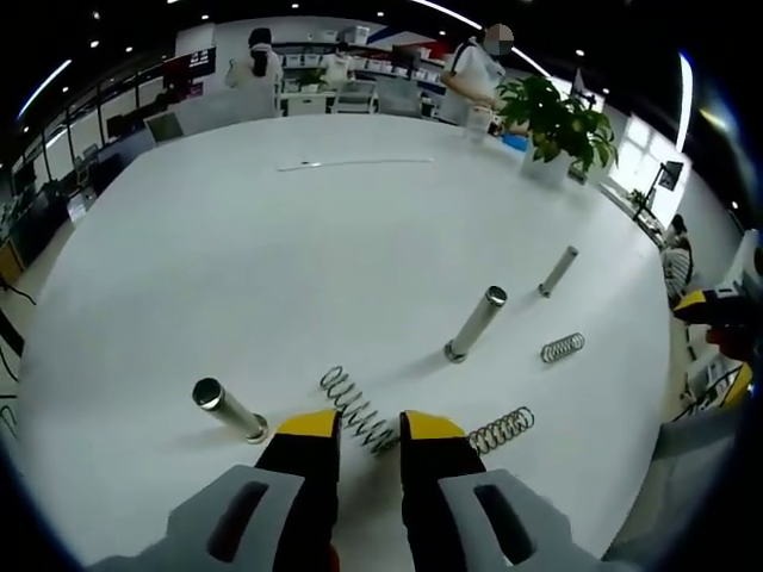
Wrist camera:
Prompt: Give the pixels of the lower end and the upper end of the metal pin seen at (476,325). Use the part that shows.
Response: (449,360) and (501,288)

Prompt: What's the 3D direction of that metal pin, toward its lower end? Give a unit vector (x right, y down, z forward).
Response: x=-0.15, y=0.68, z=0.72

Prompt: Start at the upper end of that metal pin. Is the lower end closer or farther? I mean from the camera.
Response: farther

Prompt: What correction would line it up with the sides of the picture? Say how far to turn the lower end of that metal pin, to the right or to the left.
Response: turn it 36 degrees right

